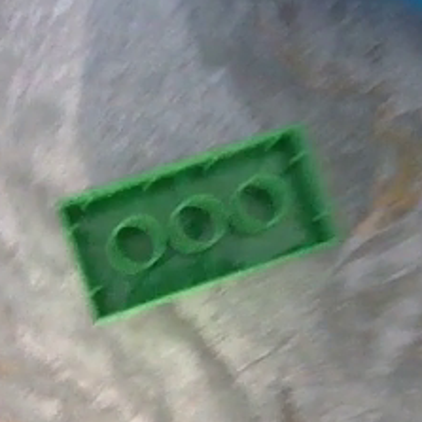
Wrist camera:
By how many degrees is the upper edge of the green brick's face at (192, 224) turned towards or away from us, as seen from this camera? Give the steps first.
Normal (right, down, forward): (0.04, -0.16, -0.99)
Result: away from us by 8 deg
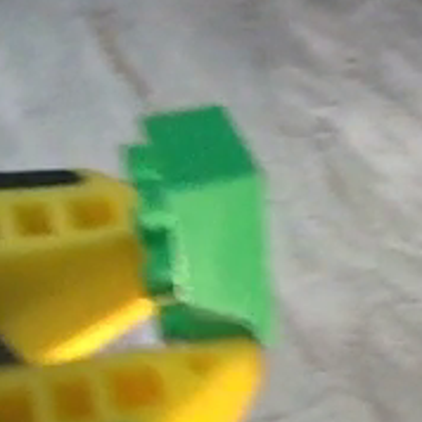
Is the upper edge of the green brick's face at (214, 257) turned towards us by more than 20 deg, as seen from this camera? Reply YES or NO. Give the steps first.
Normal (right, down, forward): (0.19, 0.48, -0.85)
Result: YES
